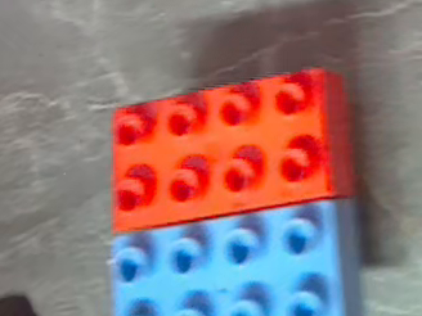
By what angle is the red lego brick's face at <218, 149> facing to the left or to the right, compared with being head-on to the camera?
Left by 27°.
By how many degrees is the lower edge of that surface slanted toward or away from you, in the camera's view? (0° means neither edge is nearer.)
Toward by 3°.
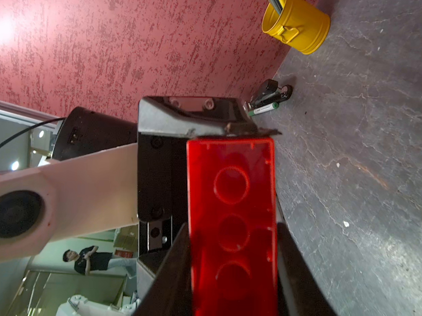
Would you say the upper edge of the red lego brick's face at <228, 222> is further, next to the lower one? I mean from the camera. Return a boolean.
False
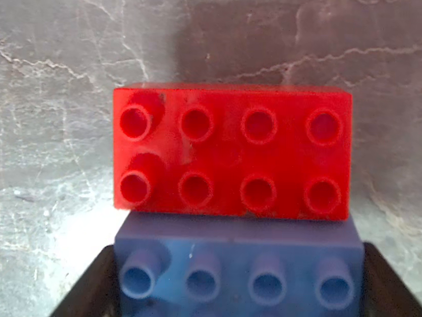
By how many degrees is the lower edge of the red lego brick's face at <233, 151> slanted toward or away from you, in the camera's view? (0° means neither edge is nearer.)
Away by 15°.
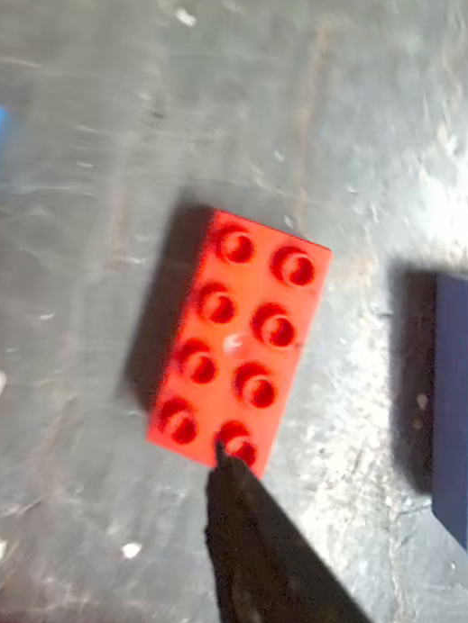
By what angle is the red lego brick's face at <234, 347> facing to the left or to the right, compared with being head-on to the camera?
Right by 8°.
